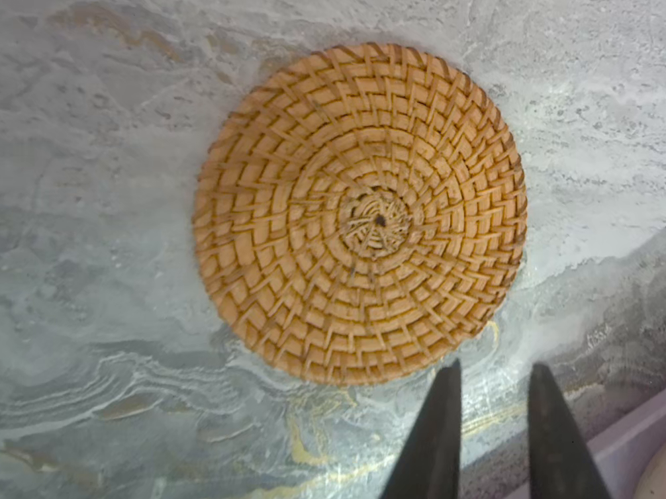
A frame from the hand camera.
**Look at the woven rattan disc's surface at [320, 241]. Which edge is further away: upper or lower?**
lower

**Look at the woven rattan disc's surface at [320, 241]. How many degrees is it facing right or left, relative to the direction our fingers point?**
right by 20 degrees

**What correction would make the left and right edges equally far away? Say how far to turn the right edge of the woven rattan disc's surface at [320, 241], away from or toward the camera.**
turn it away from the camera by 3 degrees

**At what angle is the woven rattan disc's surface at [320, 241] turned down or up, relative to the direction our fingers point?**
up by 23 degrees

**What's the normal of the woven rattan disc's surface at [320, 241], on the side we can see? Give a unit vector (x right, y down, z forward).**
[-0.02, 0.28, -0.96]

